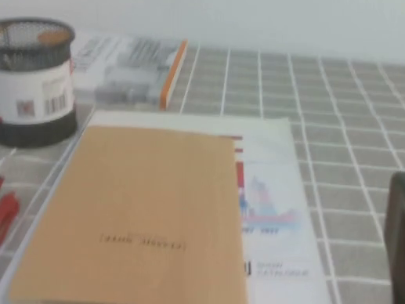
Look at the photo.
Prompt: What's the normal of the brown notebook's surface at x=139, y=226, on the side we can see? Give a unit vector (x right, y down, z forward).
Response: x=0.13, y=-0.84, z=-0.53

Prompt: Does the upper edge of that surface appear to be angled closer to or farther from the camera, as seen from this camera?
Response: Farther

